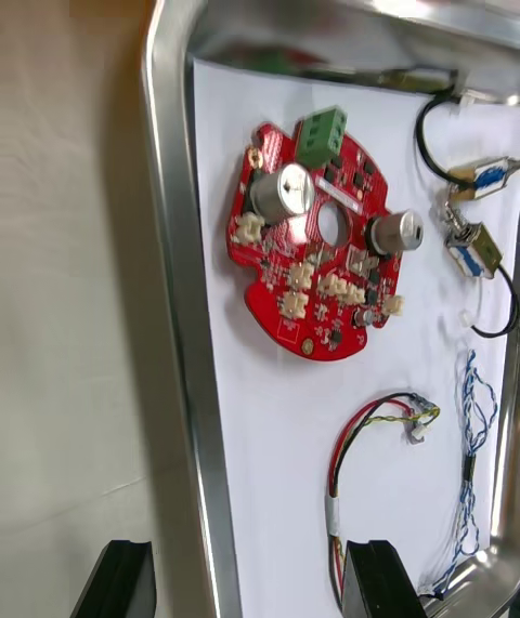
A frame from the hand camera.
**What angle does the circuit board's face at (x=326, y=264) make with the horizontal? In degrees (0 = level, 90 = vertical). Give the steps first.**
Normal (right, down, forward): (0.59, 0.09, -0.80)
Up: (0.57, 0.14, -0.81)
Result: 3 degrees.

